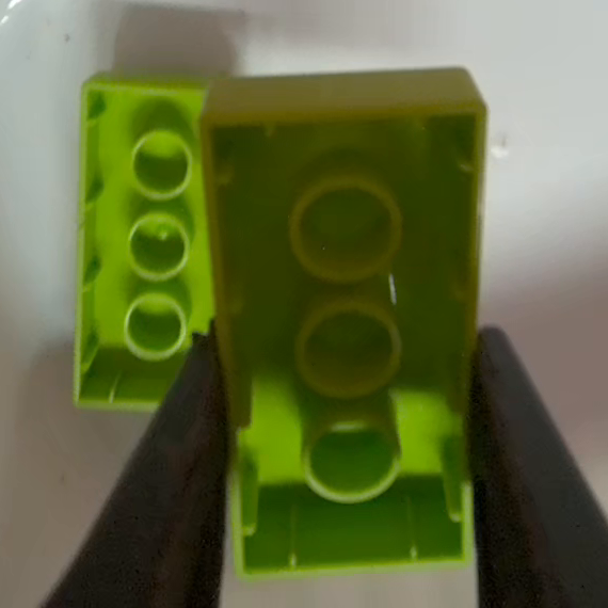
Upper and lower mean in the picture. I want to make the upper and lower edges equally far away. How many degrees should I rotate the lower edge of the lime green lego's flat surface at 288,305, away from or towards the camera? Turn it 39° towards the camera
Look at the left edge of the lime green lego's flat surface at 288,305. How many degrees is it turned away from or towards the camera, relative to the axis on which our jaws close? 3° towards
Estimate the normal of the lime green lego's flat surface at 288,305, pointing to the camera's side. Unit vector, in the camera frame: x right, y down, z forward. [0.01, 0.63, -0.77]
